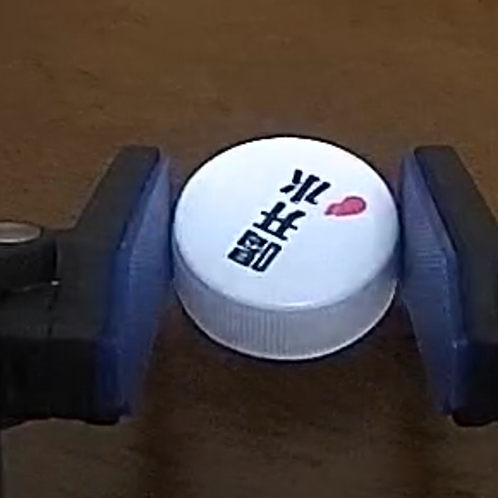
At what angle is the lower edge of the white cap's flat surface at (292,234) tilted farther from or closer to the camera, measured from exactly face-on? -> 37 degrees closer
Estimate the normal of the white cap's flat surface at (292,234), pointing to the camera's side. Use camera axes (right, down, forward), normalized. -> [-0.01, -0.59, -0.81]
